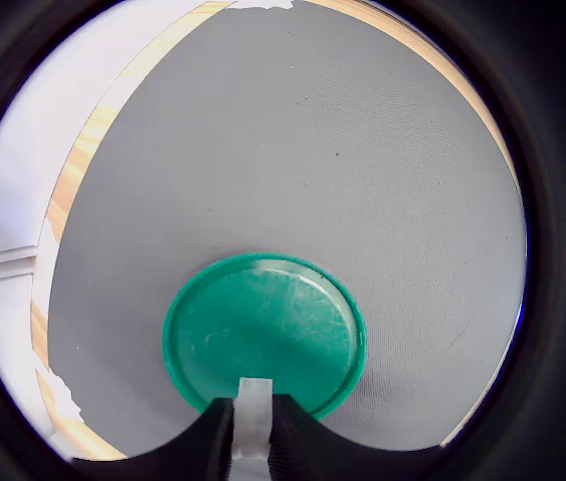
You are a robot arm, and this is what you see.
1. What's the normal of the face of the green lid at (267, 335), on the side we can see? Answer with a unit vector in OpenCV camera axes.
(-0.04, 0.01, -1.00)
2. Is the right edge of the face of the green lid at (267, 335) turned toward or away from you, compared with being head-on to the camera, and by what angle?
toward by 6 degrees
